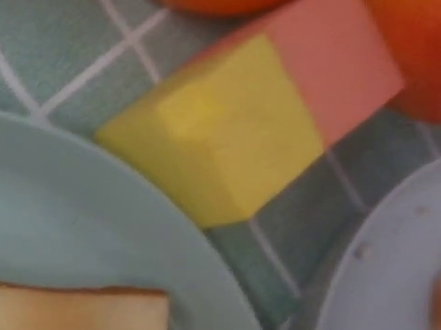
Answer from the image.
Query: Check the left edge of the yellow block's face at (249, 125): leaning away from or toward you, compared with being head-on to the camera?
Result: toward
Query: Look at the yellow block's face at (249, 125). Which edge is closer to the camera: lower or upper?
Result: lower
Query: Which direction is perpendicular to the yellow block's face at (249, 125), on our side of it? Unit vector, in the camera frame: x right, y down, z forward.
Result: (0.62, -0.19, -0.76)
